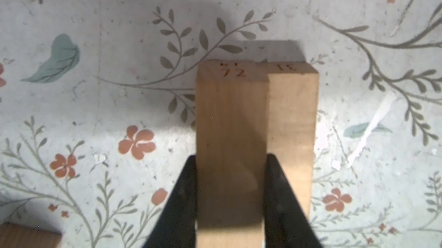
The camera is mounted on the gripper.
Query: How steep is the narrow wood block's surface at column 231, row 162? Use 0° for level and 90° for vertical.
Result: 0 deg
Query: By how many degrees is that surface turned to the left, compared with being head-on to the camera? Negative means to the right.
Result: -4
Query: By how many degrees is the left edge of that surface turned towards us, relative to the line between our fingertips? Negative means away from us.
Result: 2
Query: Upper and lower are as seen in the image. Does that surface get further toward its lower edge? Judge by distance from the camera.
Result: yes
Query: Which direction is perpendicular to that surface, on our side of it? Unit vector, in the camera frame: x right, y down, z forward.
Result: (0.02, 0.50, -0.86)
